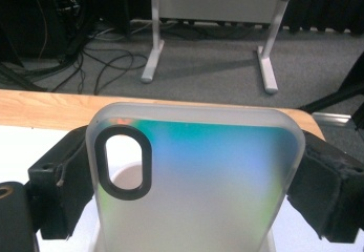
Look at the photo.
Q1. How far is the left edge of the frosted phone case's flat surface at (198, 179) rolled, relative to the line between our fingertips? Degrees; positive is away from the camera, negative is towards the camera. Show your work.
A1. Normal (right, down, forward): [0.05, 0.43, -0.90]
Line between the fingertips: [1.00, 0.01, 0.09]
Result: 2

